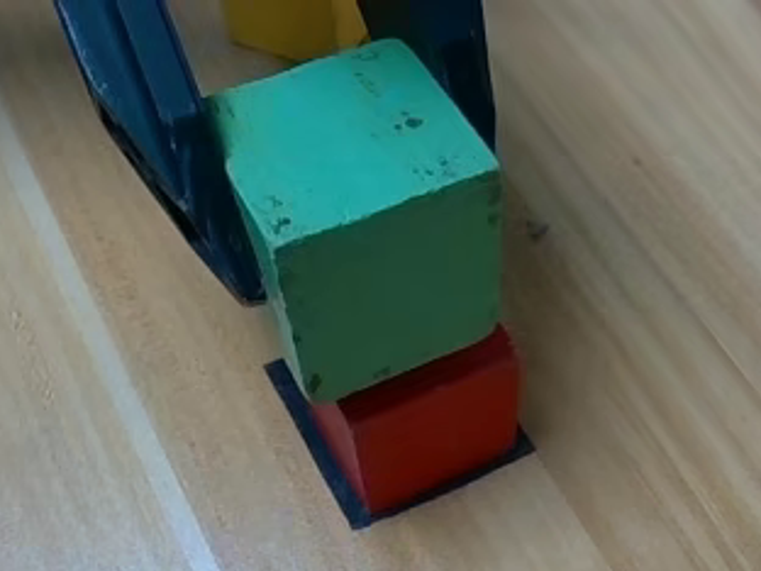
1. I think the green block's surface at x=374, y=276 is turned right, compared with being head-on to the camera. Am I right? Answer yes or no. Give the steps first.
Normal (right, down, forward): x=0.37, y=0.61, z=-0.70
Result: yes
